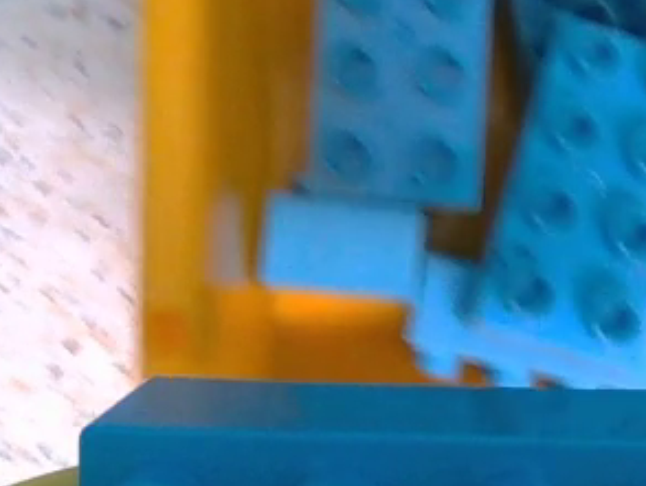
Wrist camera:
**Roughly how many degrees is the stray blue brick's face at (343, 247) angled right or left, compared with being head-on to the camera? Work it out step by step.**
Normal (right, down, forward): x=-0.08, y=0.03, z=-1.00
Result: 3 degrees left

